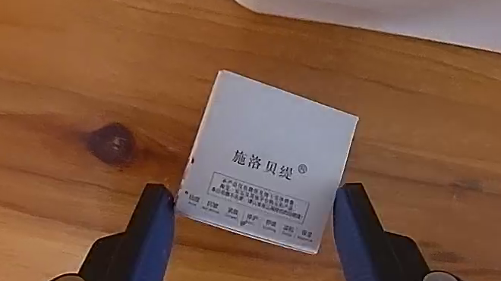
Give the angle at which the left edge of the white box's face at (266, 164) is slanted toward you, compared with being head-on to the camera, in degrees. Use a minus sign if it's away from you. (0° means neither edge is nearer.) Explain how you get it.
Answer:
Normal (right, down, forward): [0.10, -0.07, -0.99]
Result: 8
